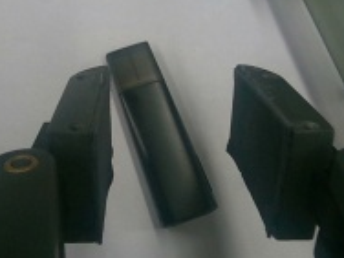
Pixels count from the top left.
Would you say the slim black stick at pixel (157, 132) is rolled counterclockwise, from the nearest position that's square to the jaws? Yep
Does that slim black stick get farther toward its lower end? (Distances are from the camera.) Nope
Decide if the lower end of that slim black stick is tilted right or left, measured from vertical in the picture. Right
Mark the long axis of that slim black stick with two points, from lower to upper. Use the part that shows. (189, 220) and (126, 47)
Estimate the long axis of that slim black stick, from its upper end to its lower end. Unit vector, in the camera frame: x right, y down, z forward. x=0.34, y=0.91, z=-0.23
